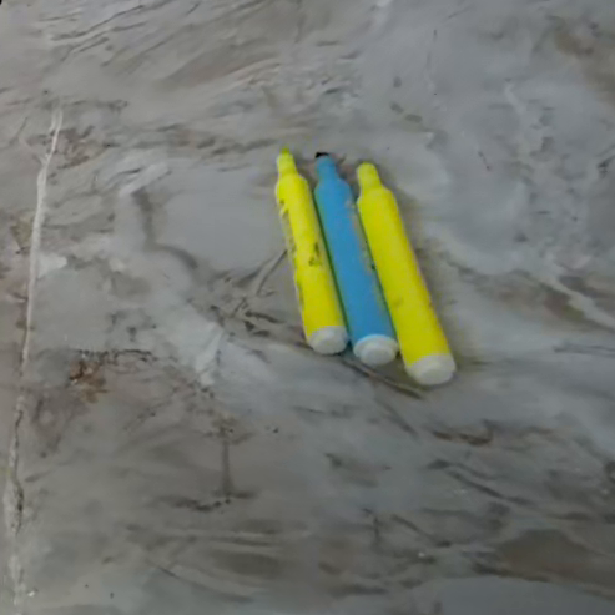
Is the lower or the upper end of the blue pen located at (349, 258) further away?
upper
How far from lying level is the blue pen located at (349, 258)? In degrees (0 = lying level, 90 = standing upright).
0 degrees
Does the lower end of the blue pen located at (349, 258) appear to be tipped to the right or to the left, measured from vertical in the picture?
right
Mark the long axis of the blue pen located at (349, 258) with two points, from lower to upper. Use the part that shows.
(377, 367) and (322, 153)
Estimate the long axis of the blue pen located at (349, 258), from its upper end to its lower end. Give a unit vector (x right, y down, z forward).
[0.12, 0.77, -0.63]
